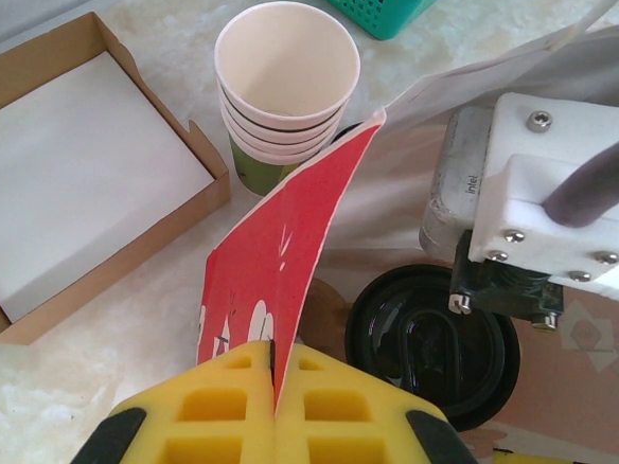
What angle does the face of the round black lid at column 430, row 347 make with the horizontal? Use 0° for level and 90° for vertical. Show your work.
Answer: Normal (right, down, forward): [-0.13, -0.32, -0.94]
Up: [0.19, -0.26, -0.94]
Result: 19°.
